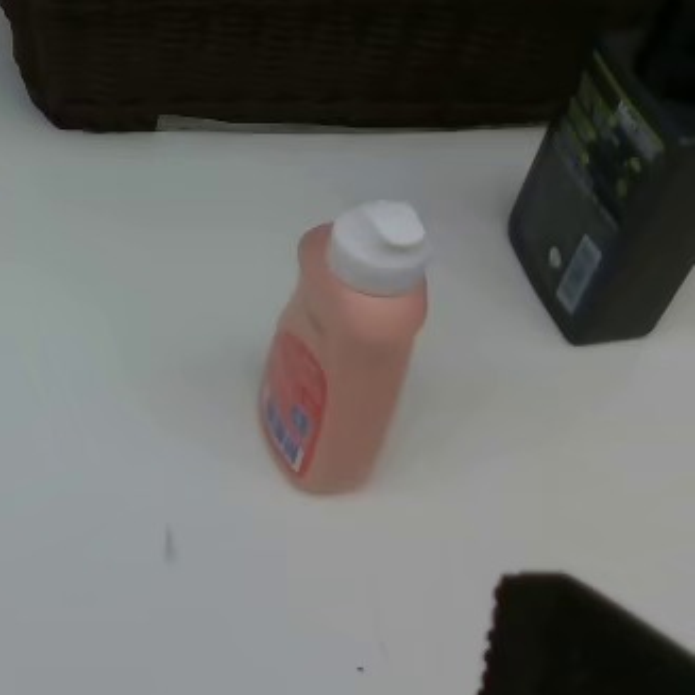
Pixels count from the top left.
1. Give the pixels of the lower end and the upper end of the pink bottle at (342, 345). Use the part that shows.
(310, 492) and (376, 198)
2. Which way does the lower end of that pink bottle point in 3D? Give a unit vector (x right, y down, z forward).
[-0.16, 0.72, 0.67]
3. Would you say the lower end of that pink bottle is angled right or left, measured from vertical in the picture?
Left
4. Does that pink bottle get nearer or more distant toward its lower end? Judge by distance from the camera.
More distant
